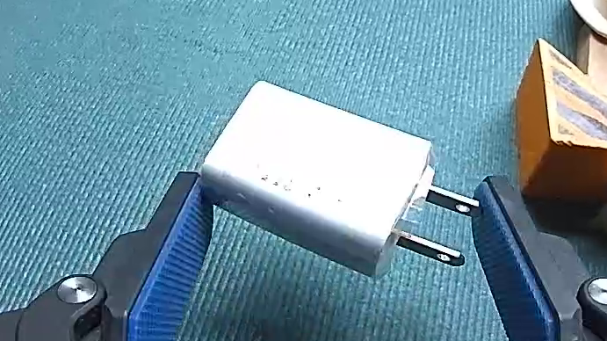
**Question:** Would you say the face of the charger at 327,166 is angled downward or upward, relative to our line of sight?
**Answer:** Up.

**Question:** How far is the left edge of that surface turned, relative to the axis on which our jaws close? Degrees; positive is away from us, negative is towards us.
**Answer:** 2

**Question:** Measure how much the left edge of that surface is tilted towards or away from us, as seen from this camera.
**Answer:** Away by 3°.

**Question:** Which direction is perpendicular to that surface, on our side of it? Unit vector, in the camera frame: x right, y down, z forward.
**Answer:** [-0.08, -0.44, -0.89]

